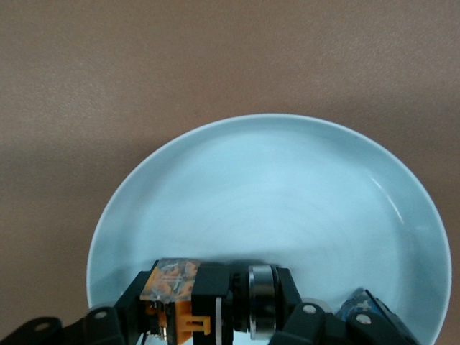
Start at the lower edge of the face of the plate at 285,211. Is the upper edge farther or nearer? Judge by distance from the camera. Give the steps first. Normal (right, down, forward): (-0.04, 0.23, -0.97)
Result: Nearer
